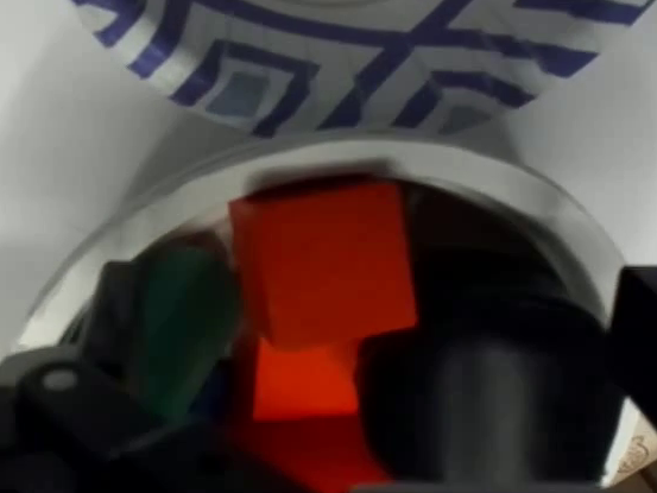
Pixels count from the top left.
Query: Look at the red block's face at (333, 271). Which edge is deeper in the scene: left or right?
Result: right
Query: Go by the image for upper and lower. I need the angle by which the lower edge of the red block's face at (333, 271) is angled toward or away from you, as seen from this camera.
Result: away by 6°
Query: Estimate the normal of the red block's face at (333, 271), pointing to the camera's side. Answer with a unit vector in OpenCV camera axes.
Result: (0.24, 0.07, -0.97)
